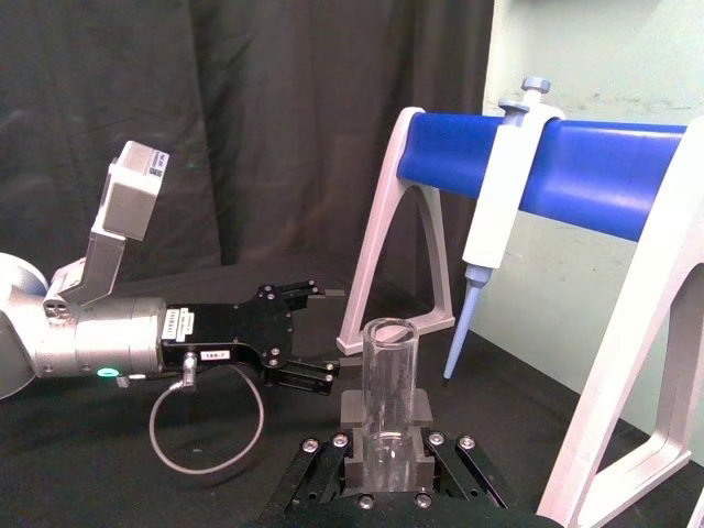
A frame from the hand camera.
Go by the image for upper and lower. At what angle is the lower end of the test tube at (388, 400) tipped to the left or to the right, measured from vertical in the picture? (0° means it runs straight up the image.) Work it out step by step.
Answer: Ends: lower (389, 491); upper (387, 318)
Result: 1° right.
